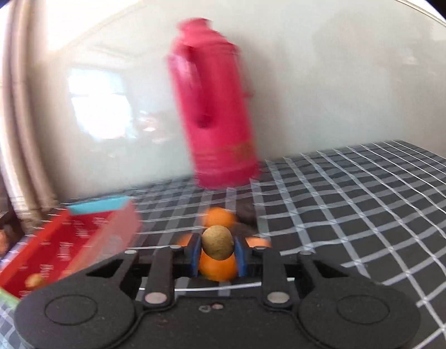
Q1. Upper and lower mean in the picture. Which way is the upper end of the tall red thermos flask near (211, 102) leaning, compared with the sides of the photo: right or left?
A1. Left.

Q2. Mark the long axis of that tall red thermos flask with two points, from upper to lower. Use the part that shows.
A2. (191, 19) and (230, 187)

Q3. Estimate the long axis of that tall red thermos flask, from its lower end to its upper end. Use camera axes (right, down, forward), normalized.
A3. (-0.21, -0.90, -0.38)

